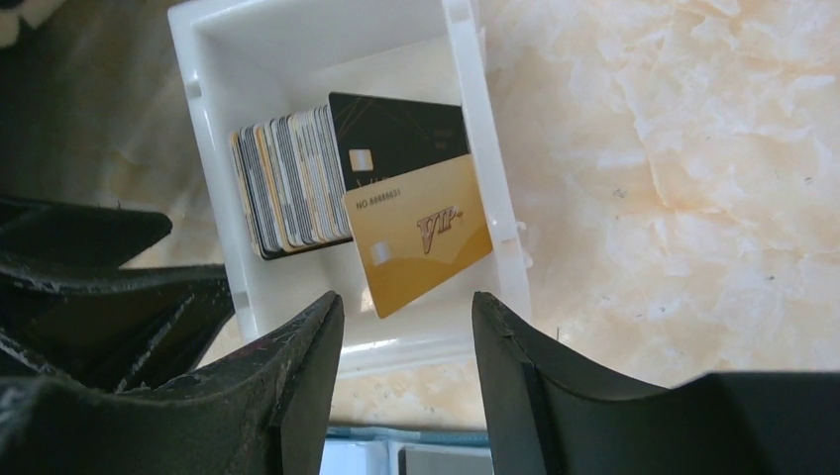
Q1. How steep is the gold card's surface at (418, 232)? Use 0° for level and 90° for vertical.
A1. 54 deg.

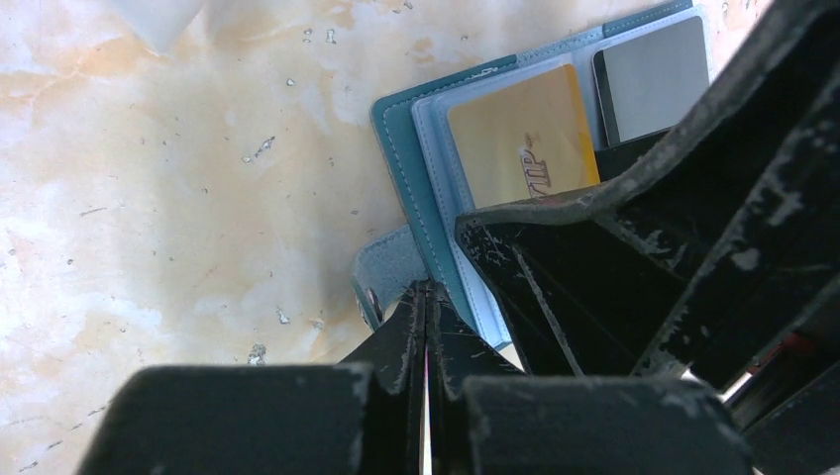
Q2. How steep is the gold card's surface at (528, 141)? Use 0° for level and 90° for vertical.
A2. 6 deg.

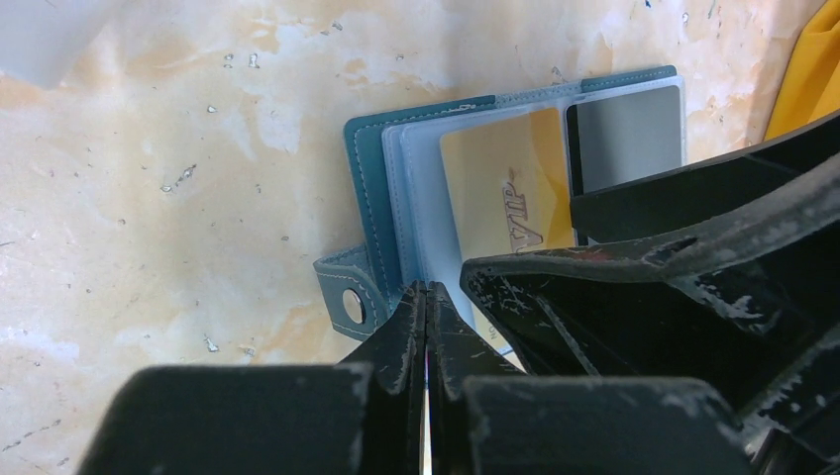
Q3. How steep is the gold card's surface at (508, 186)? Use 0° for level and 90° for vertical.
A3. 2 deg.

